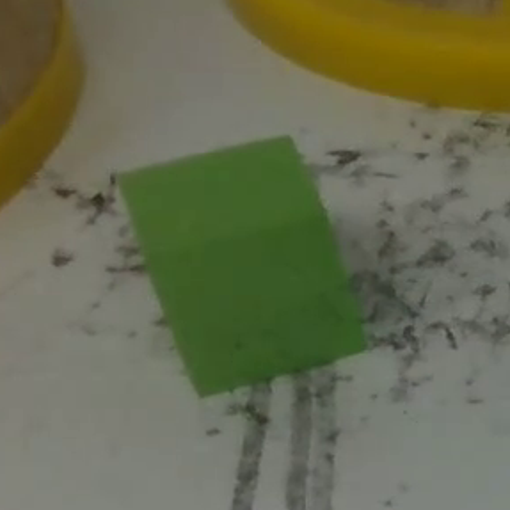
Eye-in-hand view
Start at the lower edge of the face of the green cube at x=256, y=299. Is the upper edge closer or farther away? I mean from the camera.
Closer.

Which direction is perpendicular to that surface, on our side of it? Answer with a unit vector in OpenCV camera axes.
[0.10, 0.48, -0.87]

